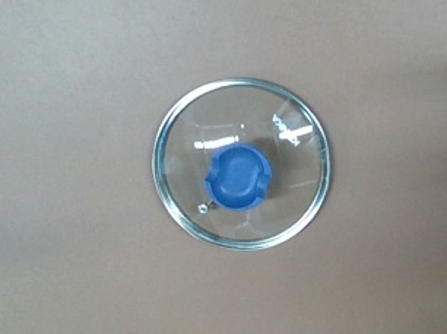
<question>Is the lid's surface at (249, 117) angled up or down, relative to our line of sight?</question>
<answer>down</answer>
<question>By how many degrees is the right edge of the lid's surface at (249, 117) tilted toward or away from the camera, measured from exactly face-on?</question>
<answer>5° toward</answer>
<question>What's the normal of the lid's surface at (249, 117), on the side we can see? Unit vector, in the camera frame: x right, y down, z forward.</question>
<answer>[-0.13, 0.23, -0.97]</answer>
